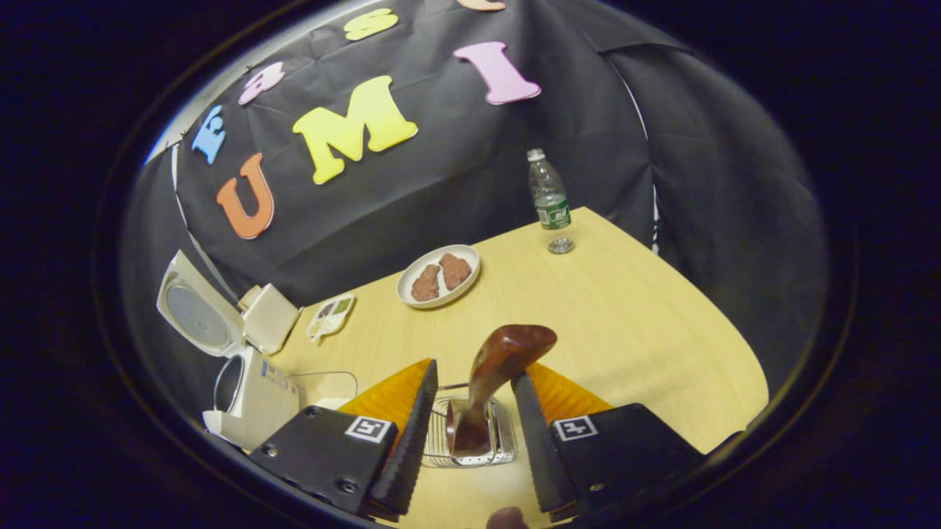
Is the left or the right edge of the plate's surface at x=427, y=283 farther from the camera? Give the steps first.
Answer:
Normal (right, down, forward): [-0.38, -0.74, -0.55]
Result: the left edge
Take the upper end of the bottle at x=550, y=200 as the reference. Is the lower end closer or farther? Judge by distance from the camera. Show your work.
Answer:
Ends: lower x=561, y=253; upper x=535, y=148
Axis, upper to lower (right, down, forward): [0.30, 0.87, 0.39]
Result: farther
